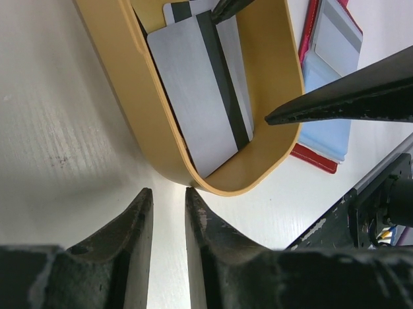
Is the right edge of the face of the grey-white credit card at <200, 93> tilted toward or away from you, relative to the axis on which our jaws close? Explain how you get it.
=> Normal (right, down, forward): x=0.65, y=0.09, z=-0.75
Line between the fingertips: x=0.99, y=-0.01, z=0.12
Result: away from me
